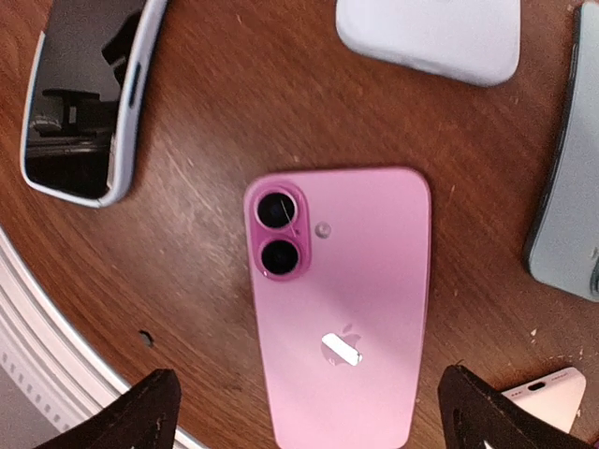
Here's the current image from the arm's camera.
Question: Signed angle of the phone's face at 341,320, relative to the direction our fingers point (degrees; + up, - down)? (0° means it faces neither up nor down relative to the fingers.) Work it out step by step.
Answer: Normal (right, down, forward): (-0.11, 0.20, -0.97)
Fingers: (0.02, -0.41, 0.91)
Result: 13

